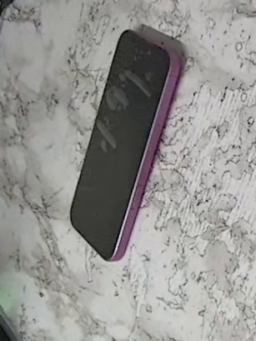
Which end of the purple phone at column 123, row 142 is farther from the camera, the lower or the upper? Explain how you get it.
Ends: lower column 93, row 256; upper column 152, row 29
Axis, upper to lower (right, down, forward): x=-0.26, y=0.94, z=0.23
Result: Lower
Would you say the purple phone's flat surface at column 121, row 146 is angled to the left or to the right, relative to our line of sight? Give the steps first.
Normal (right, down, forward): x=-0.83, y=-0.09, z=-0.55
Result: Left
